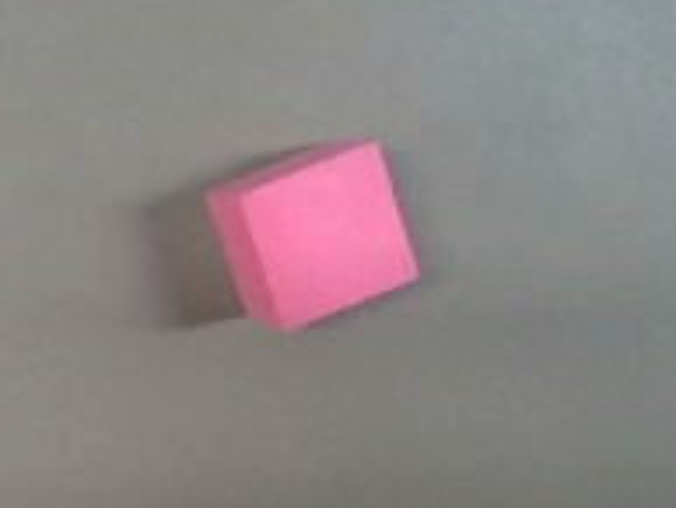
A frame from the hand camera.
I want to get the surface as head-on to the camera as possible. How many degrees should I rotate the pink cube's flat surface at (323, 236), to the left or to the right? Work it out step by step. Normal (right, down, forward): [0.30, 0.06, -0.95]
Result: Turn it 17 degrees to the left.
